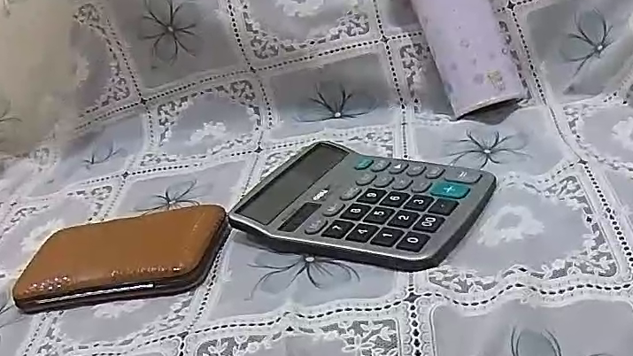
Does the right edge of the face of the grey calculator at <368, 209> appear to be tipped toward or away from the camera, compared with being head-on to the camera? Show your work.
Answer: Normal (right, down, forward): [-0.16, -0.88, -0.45]
Result: Toward
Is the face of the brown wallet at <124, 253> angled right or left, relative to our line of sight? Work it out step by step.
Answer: Normal (right, down, forward): [-0.18, -0.86, -0.48]
Result: Left
